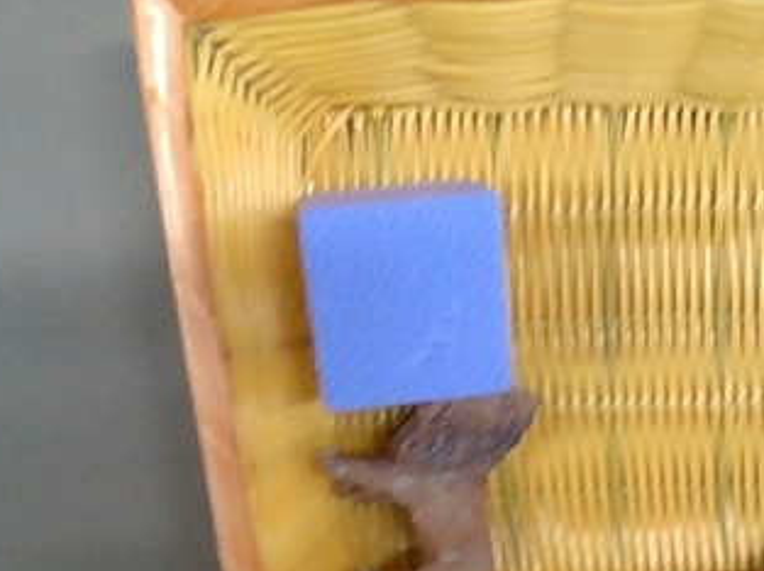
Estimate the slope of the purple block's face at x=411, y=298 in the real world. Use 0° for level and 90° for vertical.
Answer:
5 degrees
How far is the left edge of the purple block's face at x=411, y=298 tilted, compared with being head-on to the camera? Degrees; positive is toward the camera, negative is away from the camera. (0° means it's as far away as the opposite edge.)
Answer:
3
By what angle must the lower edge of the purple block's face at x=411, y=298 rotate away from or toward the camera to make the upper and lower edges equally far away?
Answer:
turn it toward the camera by 8 degrees
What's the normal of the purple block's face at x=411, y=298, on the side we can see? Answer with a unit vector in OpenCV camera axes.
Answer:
(0.02, 0.12, -0.99)
